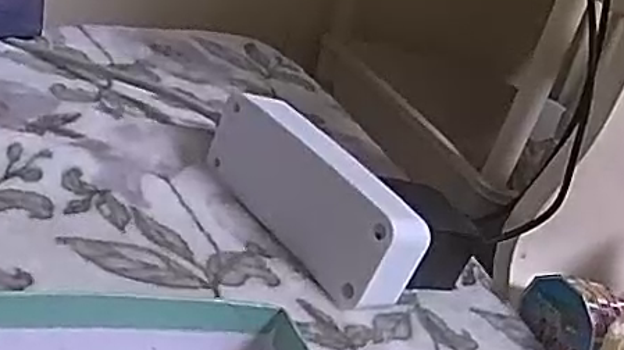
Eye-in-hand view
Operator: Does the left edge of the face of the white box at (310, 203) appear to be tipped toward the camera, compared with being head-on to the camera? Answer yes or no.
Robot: No
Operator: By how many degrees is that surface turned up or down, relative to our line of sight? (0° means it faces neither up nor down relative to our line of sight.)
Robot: Up by 4°
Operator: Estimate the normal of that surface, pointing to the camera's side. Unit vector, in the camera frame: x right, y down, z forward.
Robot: (-0.66, -0.07, -0.75)
